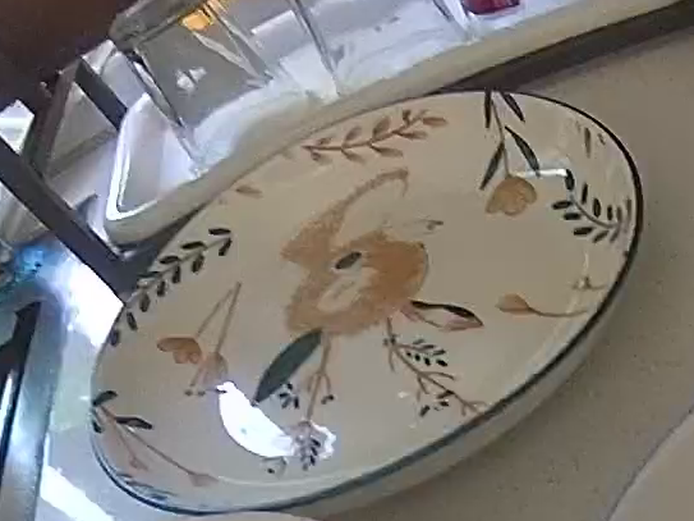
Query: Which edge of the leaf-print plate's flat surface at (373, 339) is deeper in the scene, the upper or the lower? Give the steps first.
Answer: Normal (right, down, forward): x=-0.45, y=-0.70, z=-0.55
Result: upper
